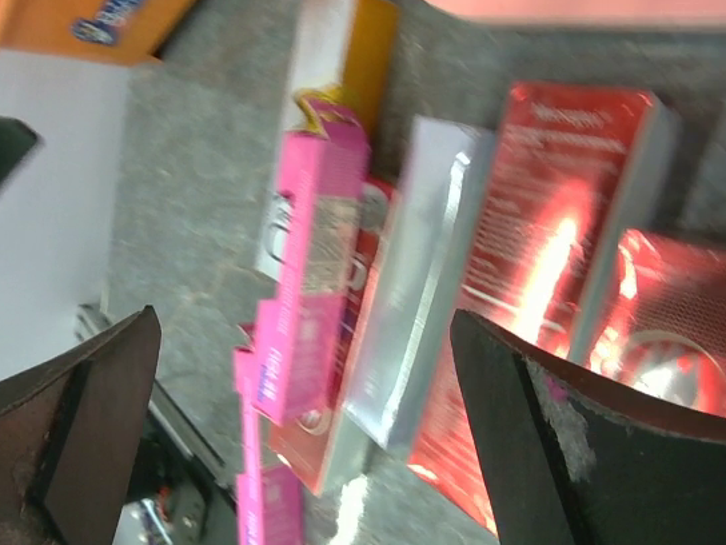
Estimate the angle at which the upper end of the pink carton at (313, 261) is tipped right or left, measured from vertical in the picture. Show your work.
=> Ends: upper (338, 99); lower (289, 425)
Result: 9 deg right.
